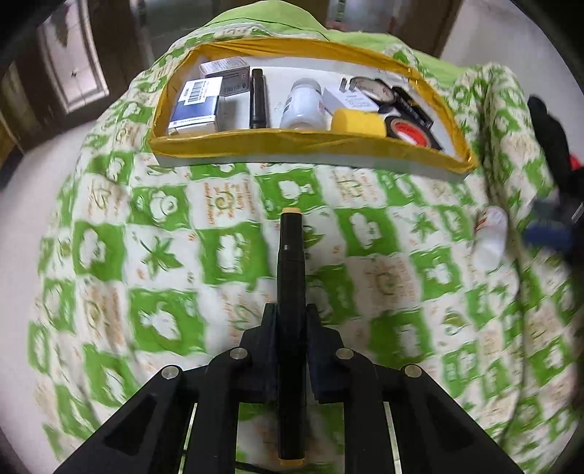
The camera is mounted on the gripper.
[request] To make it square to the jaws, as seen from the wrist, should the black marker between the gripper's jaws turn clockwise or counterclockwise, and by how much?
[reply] 0 deg.
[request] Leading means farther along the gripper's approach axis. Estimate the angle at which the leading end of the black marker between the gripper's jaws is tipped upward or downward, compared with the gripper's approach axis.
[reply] Up by 51 deg.
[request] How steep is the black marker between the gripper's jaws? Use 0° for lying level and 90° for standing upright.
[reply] 3 deg.
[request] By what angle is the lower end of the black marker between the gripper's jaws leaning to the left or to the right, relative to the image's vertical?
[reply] 0 deg.
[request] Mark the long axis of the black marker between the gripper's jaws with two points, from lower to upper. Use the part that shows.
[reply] [291, 460] and [291, 208]
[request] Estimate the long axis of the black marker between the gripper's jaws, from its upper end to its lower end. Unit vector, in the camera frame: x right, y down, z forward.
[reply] [0.01, 0.89, -0.47]
